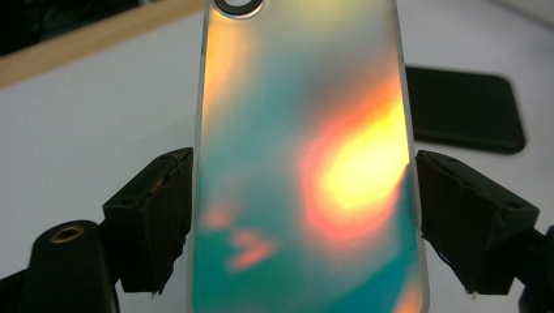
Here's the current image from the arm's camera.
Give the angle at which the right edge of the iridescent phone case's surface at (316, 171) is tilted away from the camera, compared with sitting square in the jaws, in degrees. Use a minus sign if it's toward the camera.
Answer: 0
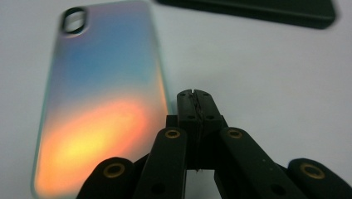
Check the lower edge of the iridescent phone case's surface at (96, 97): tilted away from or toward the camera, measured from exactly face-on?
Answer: toward
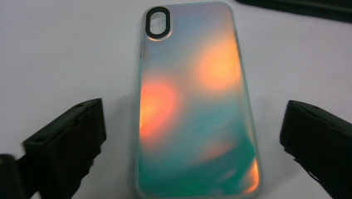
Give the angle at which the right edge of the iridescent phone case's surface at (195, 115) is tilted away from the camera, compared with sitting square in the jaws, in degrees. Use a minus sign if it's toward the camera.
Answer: -3
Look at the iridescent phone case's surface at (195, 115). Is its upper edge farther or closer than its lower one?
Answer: farther
